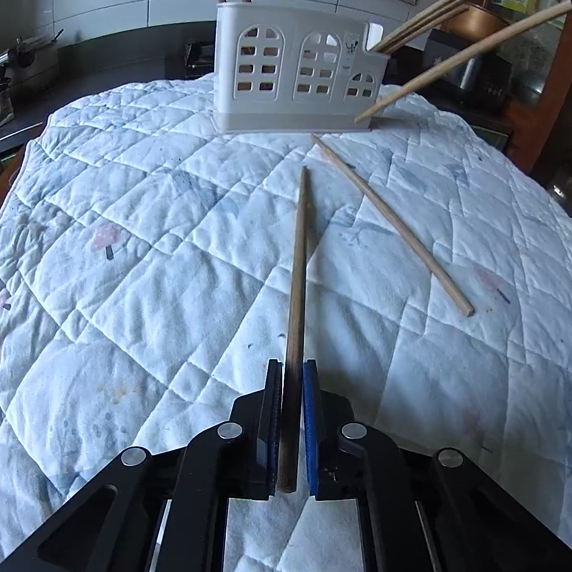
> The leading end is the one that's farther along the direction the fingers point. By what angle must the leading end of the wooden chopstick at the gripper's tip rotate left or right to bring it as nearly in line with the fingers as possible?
turn it 3 degrees left
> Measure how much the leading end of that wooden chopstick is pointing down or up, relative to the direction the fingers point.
31 degrees up
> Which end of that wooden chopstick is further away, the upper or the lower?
upper
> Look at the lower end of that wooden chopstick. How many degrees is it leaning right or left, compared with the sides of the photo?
3 degrees left
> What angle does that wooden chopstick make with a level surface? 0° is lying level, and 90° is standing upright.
5 degrees
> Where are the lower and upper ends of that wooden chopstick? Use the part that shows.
(286, 492) and (303, 167)
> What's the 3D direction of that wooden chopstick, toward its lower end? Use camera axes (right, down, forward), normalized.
[-0.06, 0.71, -0.70]
